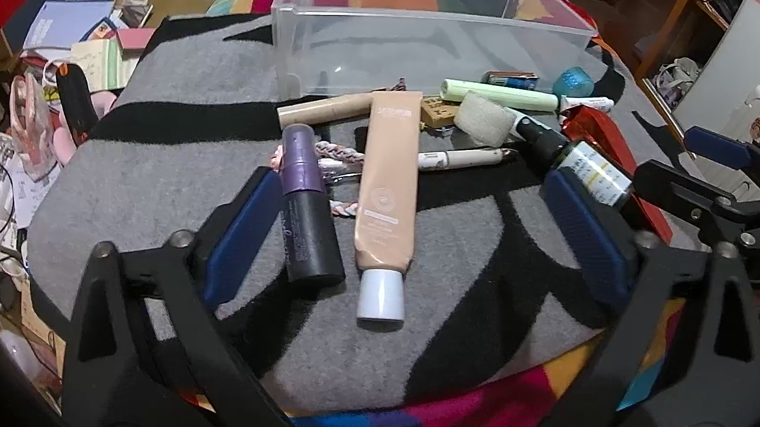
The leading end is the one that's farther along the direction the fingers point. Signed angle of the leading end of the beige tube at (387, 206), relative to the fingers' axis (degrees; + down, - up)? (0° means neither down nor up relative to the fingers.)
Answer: -23
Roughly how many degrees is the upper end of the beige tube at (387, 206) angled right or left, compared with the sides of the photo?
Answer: right by 3 degrees
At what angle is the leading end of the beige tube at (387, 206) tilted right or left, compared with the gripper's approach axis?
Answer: 0 degrees
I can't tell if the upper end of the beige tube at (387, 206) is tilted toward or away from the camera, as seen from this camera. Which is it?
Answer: away from the camera
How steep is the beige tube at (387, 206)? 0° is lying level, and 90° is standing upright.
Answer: 2 degrees
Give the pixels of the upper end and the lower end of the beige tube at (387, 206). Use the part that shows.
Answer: (394, 90) and (383, 320)
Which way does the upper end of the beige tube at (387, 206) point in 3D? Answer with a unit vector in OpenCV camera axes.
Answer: [0.06, -0.89, 0.46]
